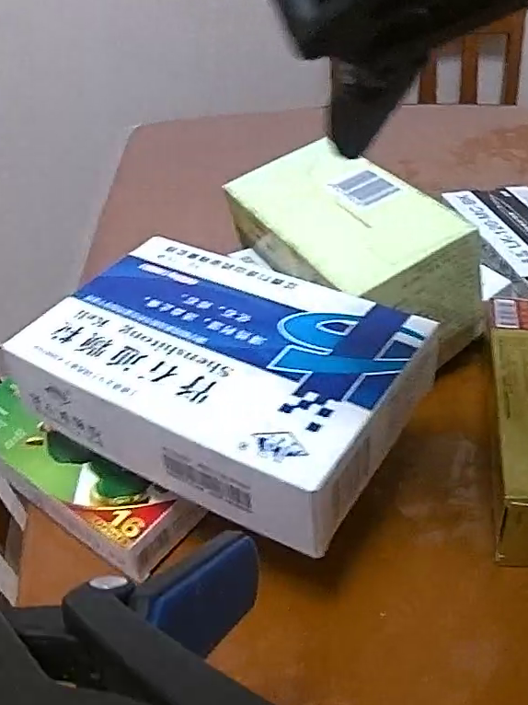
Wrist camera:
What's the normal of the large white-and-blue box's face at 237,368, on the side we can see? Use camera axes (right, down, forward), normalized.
(-0.05, -0.79, -0.61)
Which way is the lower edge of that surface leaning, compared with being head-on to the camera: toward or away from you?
toward me
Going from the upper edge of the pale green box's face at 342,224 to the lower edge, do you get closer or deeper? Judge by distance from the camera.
closer
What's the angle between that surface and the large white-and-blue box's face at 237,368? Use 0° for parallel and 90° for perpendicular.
14°
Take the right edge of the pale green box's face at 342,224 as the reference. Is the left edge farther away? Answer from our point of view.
yes
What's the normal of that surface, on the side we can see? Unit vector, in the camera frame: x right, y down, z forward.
(-0.26, -0.69, -0.67)
